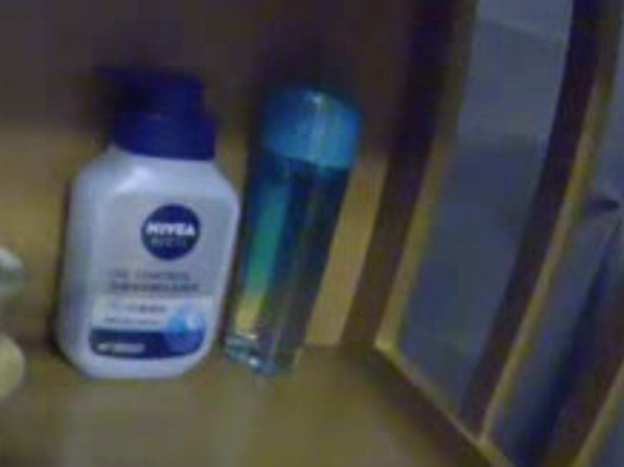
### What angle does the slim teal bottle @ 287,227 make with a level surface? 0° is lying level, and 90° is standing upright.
87°

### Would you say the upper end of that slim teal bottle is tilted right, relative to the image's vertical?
yes

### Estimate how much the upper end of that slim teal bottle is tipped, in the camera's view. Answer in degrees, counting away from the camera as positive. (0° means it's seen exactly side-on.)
-20

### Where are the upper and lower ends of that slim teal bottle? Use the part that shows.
311,85 and 253,370

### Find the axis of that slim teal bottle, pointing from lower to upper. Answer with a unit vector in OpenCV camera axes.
[0.22, -0.91, -0.34]

